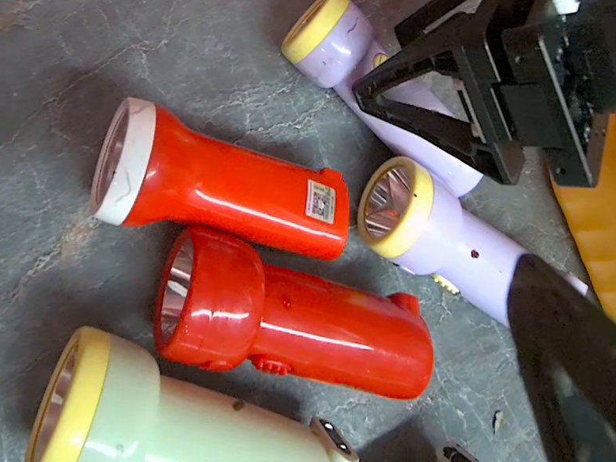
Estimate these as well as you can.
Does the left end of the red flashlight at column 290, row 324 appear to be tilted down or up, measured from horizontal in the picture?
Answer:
Up.
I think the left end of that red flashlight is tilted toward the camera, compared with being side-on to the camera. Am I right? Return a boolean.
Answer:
True
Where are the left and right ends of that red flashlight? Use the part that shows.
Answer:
column 159, row 288 and column 433, row 364
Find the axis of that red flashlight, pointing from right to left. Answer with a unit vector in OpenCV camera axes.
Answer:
x=-0.83, y=-0.23, z=-0.52
